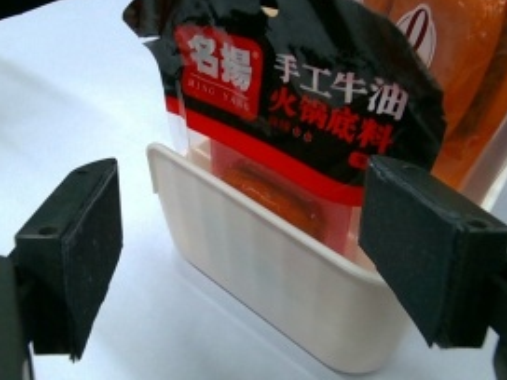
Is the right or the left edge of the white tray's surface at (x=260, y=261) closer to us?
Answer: Right
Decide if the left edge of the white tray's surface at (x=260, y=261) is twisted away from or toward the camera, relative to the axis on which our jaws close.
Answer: Away
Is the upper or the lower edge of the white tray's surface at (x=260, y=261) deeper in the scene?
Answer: Lower
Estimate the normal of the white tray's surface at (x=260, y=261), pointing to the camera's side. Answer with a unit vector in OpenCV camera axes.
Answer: x=-0.64, y=0.59, z=-0.50
